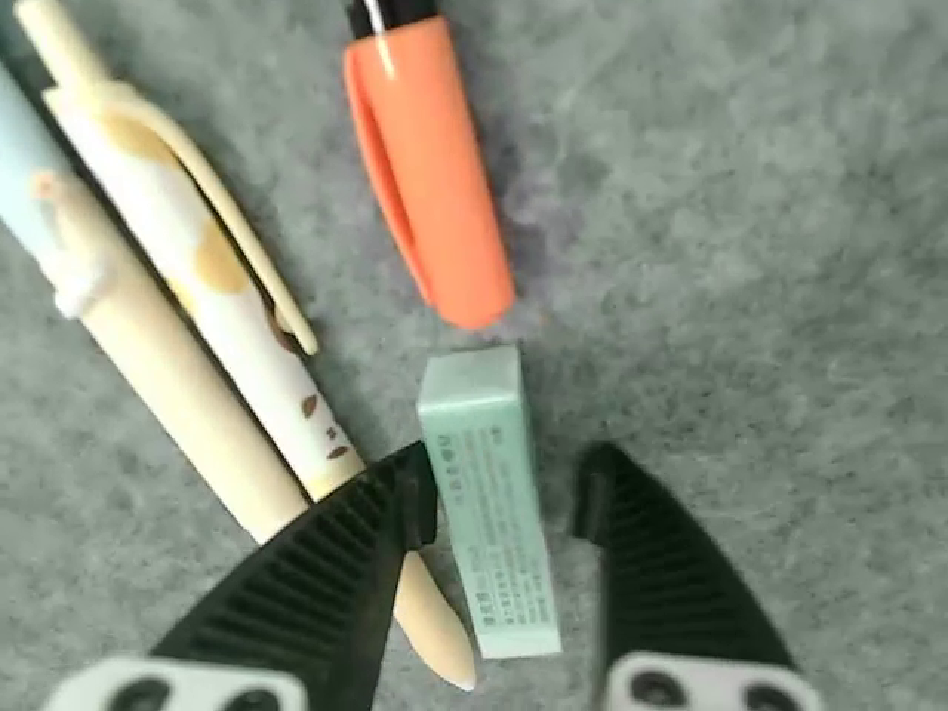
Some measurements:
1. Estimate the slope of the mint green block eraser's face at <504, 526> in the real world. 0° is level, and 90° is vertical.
2°
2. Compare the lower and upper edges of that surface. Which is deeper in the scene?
the lower edge
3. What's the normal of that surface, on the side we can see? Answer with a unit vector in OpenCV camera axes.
(-0.06, 0.51, -0.86)
